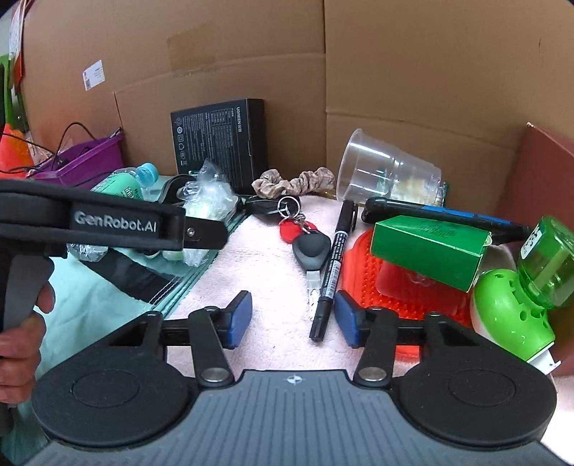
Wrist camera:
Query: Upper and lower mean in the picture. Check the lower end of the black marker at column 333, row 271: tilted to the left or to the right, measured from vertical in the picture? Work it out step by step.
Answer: Ends: lower column 313, row 341; upper column 349, row 200
Result: to the left
